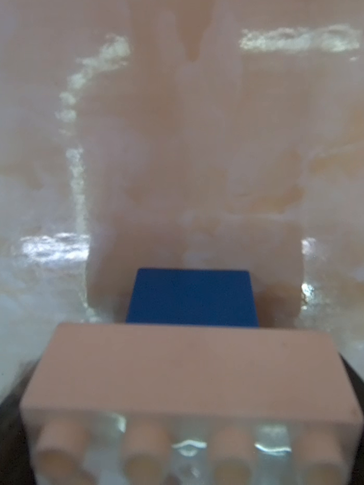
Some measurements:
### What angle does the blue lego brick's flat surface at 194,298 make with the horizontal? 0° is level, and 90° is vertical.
82 deg

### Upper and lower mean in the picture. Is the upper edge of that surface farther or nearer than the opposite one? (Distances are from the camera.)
farther

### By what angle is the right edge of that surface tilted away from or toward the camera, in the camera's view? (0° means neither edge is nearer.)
4 deg away

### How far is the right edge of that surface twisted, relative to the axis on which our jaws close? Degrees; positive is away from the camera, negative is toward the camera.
2

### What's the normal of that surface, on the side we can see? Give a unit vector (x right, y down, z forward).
(0.03, -0.77, -0.64)

